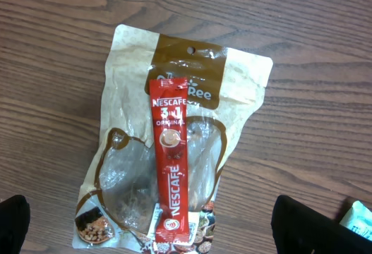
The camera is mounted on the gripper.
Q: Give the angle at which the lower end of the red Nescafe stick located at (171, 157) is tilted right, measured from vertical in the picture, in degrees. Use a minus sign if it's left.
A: 4
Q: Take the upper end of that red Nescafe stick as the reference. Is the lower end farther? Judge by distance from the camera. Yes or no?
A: Yes
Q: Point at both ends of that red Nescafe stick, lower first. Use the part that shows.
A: (177, 242) and (165, 78)
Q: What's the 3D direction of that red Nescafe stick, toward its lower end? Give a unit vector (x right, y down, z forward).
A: [0.06, 0.99, 0.13]
